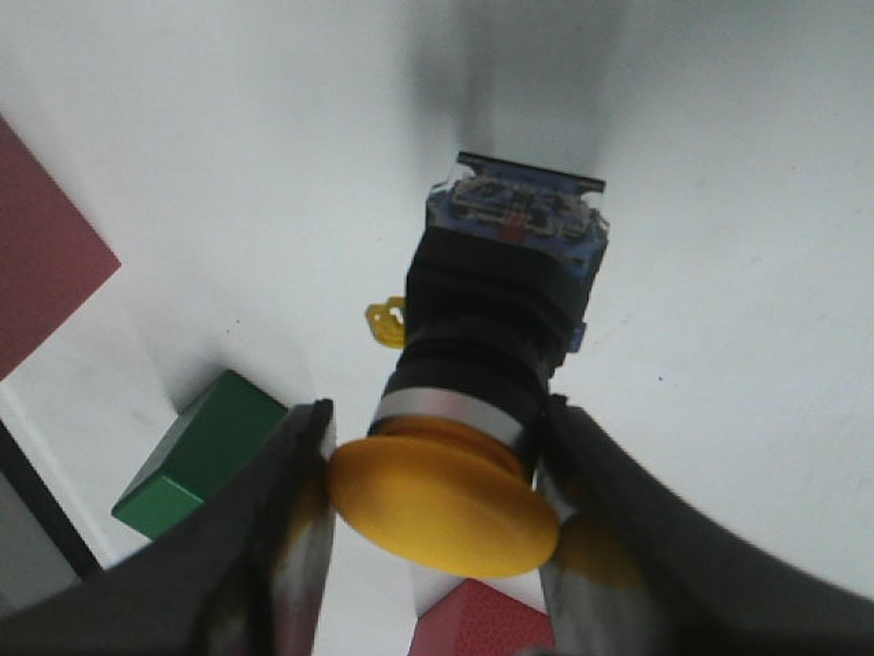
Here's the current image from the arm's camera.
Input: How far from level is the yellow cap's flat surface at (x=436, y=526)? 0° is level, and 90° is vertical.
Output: 2°
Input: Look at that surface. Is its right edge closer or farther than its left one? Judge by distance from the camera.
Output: closer
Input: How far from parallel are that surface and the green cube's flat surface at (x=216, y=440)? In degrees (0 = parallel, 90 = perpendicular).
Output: 88°
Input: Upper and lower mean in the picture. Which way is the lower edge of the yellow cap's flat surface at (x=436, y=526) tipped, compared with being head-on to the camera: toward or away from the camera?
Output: away
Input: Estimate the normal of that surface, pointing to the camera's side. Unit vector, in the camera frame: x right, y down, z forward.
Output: (-0.28, 0.64, -0.72)
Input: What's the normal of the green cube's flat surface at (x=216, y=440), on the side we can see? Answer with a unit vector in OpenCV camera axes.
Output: (0.61, -0.50, -0.62)
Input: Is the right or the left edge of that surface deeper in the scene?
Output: right
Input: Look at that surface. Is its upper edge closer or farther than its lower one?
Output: farther
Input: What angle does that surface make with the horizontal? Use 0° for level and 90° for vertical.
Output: 88°
